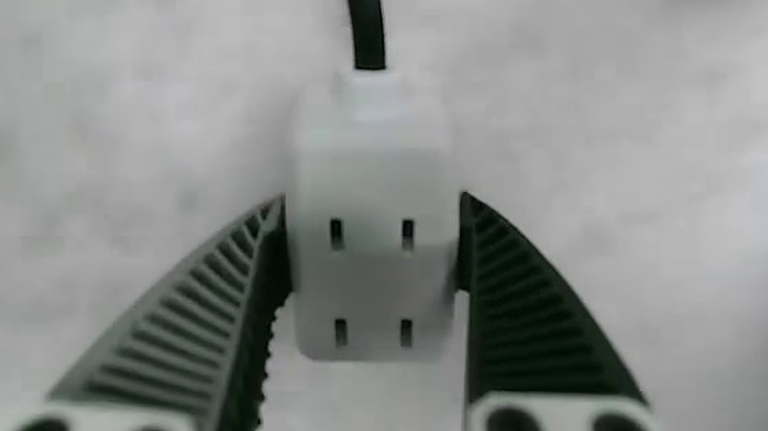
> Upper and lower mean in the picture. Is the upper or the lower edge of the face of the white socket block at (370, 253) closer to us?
the upper edge
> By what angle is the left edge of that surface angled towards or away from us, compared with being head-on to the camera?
0 degrees
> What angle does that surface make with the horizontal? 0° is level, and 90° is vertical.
15 degrees
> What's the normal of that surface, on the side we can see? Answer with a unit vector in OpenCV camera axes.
x=0.03, y=0.45, z=-0.89
